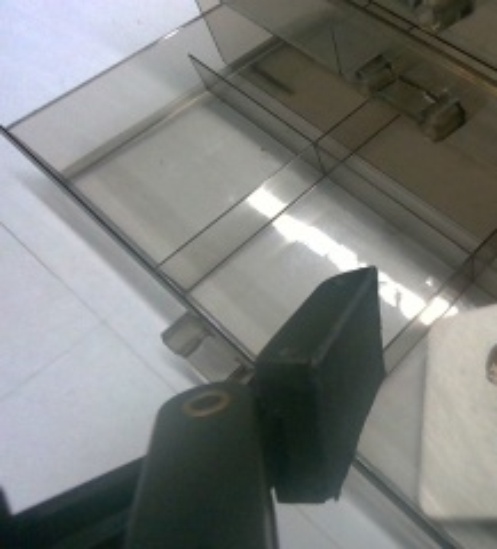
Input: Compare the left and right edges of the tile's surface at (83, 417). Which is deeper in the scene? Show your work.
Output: Normal (right, down, forward): x=-0.33, y=-0.49, z=-0.81
Result: the left edge
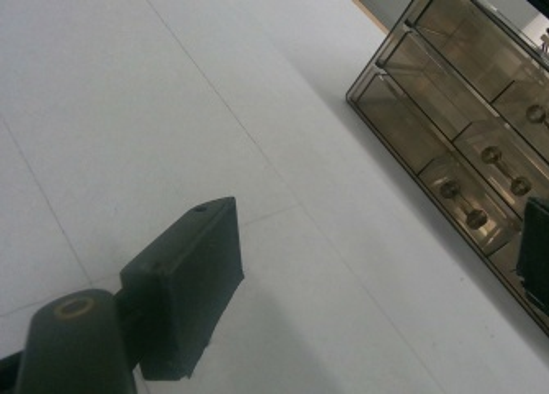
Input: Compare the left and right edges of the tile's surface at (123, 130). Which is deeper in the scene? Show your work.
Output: Normal (right, down, forward): x=0.40, y=-0.60, z=-0.70
Result: the right edge
